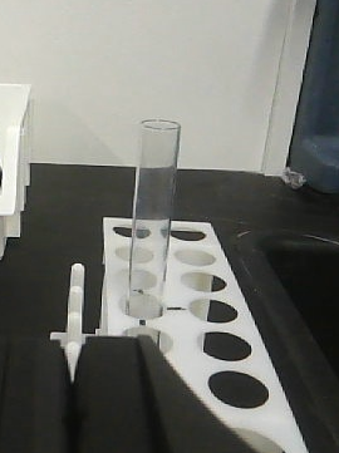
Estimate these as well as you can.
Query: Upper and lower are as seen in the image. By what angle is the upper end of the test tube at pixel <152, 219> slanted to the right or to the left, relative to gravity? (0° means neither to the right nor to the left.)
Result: 1° to the left
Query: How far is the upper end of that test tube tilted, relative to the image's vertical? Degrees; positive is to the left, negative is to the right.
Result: -5
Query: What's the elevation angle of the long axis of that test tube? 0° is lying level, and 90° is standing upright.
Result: 82°
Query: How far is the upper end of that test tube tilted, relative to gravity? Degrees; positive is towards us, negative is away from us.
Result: 8
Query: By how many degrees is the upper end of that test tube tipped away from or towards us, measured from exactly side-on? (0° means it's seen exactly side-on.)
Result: 32° towards us
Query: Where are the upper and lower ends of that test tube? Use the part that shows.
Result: <160, 119> and <144, 319>
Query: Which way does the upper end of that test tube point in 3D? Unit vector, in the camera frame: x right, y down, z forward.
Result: x=0.08, y=-0.84, z=-0.53
